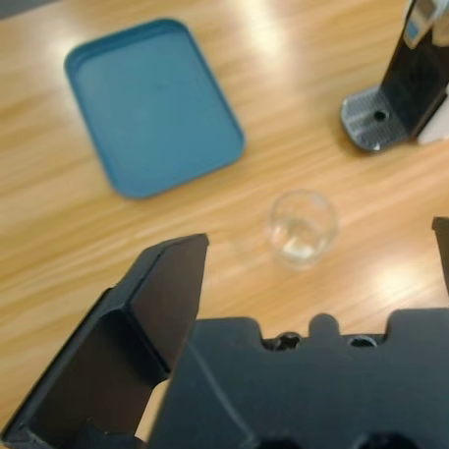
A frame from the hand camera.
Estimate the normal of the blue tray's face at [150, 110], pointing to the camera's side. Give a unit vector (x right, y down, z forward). [-0.18, -0.29, -0.94]
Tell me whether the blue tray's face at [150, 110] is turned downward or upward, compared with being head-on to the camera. Up
